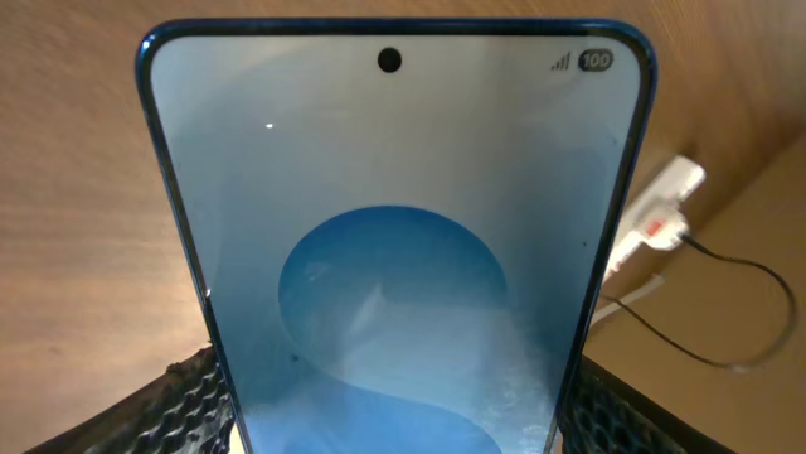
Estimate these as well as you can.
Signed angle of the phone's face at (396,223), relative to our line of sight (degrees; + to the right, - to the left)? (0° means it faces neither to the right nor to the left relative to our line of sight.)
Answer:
-3
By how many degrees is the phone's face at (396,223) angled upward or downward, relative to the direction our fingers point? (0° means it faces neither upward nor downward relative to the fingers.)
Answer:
0°
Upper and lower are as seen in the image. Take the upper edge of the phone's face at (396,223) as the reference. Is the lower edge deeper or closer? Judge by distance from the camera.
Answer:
Deeper
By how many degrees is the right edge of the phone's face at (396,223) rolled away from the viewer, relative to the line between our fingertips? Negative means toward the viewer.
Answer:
-2
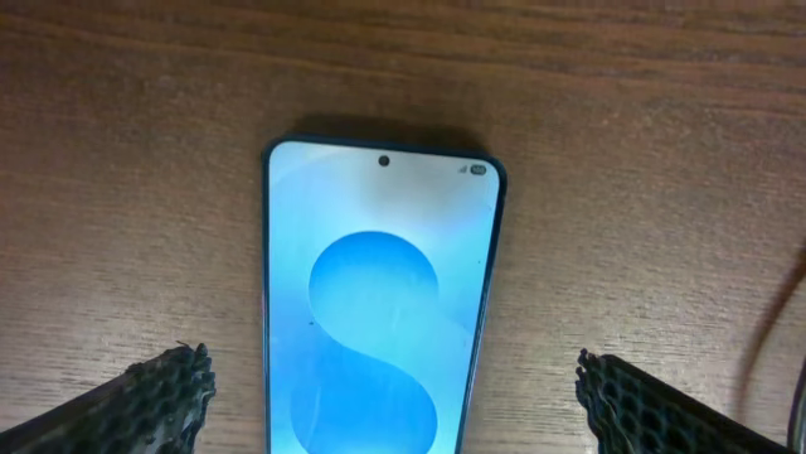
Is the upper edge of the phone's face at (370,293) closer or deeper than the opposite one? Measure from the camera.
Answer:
Closer
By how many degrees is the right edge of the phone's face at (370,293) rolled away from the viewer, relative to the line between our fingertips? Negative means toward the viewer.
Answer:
-3
